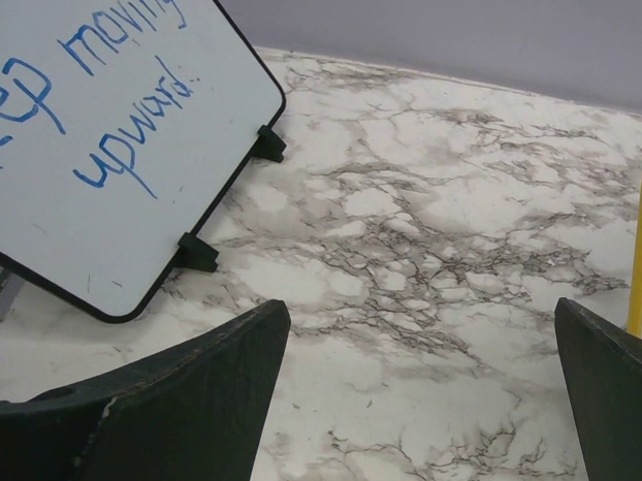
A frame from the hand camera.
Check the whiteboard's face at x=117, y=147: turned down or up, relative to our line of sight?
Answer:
up
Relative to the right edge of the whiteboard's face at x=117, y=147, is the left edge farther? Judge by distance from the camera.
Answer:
no
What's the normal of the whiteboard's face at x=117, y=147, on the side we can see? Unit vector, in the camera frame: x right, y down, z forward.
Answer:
x=0.75, y=-0.12, z=-0.65
